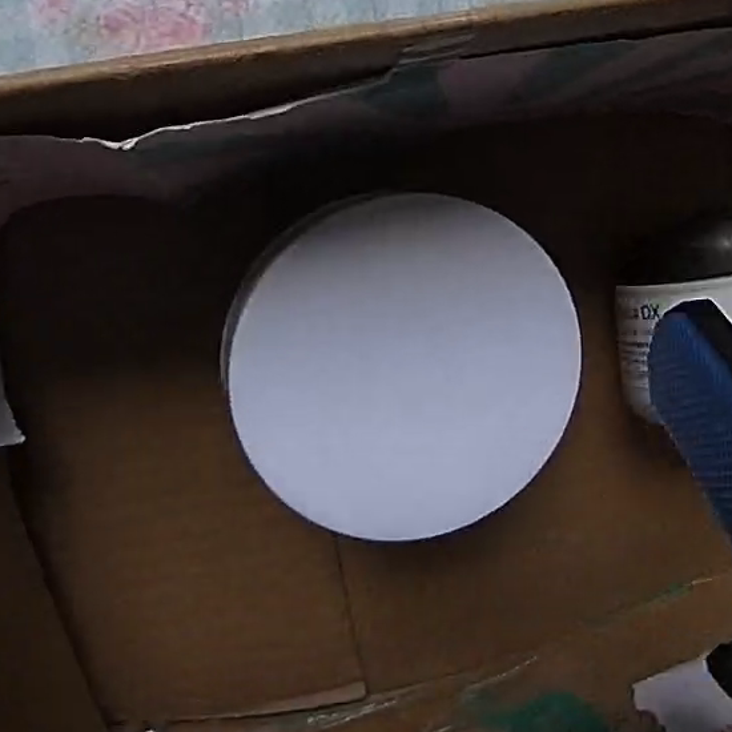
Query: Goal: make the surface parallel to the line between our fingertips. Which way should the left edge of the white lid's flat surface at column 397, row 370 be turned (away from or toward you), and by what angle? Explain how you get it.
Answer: Normal (right, down, forward): [0.20, 0.21, -0.96]
Line between the fingertips: [1.00, -0.01, 0.08]
Result: turn it 7° away from me
